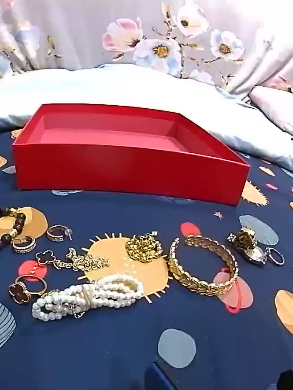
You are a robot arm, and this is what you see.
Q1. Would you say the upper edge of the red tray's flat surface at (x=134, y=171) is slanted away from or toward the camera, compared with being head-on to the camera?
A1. Toward

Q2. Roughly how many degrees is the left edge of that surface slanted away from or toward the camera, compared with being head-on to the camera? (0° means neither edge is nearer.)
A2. Toward by 10°

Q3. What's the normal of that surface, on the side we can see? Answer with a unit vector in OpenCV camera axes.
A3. (0.19, 0.48, -0.86)

